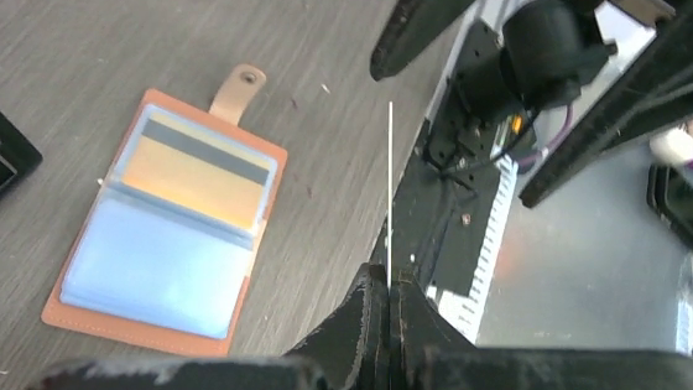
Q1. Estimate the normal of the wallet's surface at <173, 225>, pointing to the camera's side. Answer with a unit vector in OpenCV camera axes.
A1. [0.49, -0.30, -0.82]

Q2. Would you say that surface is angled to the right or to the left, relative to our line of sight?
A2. right

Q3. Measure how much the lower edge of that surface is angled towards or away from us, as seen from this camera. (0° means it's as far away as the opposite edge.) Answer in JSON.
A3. {"direction": "towards", "degrees": 15}

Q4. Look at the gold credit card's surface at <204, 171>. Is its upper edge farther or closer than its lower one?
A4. farther

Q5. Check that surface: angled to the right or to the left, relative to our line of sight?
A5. right

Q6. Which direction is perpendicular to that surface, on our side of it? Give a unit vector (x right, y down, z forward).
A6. [0.48, -0.32, -0.82]

